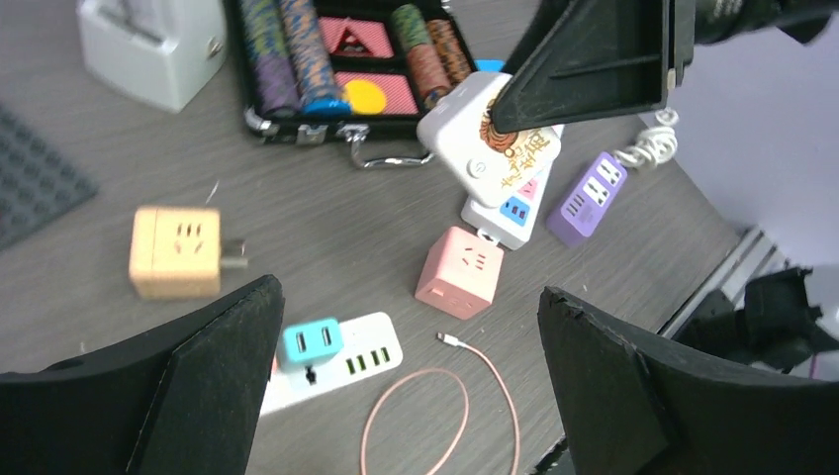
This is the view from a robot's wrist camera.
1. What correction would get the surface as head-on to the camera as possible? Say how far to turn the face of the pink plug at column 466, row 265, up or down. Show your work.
Normal (right, down, forward): (0.36, -0.42, -0.83)
Result: Turn it down by 25 deg.
